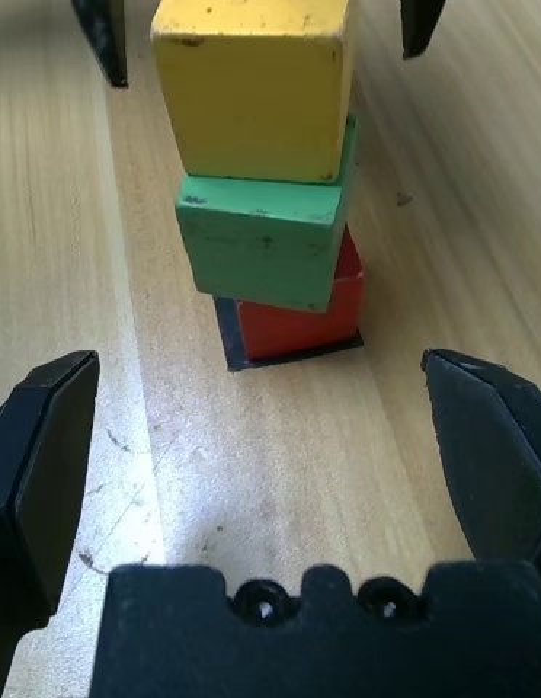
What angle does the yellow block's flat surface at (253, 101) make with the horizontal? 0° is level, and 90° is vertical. 89 deg.
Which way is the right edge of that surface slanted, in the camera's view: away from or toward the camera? Toward.
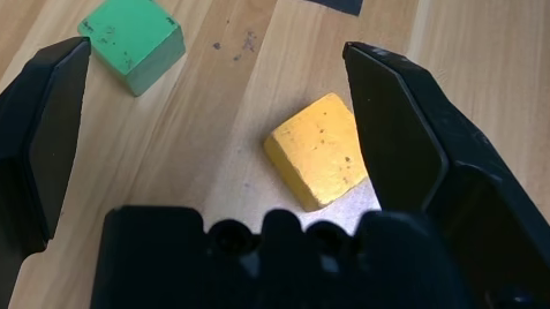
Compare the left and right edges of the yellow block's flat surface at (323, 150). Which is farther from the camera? Right.
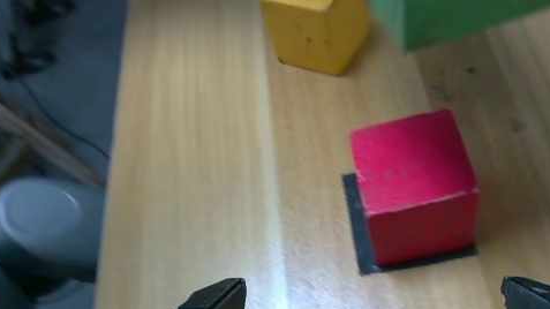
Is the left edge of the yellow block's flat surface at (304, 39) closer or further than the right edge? Further.
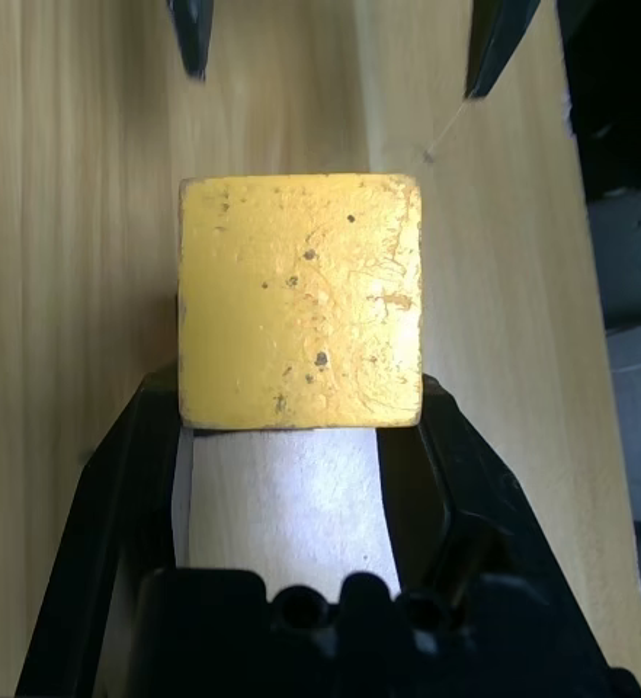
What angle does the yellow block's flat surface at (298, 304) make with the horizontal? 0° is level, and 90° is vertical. 10 deg.
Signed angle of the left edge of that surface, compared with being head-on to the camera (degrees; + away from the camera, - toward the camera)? -4
